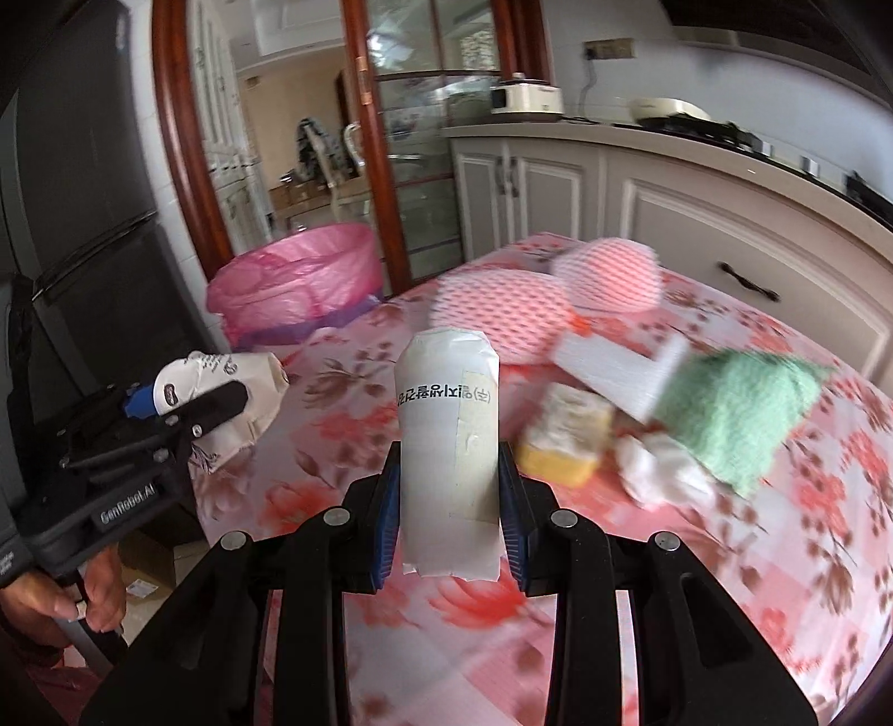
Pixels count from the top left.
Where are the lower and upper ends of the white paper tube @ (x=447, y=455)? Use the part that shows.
(x=454, y=582) and (x=441, y=327)
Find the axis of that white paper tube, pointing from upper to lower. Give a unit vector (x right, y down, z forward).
(0.05, 0.93, -0.36)
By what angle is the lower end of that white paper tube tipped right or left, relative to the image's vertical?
3° right
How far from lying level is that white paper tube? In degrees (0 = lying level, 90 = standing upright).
30°
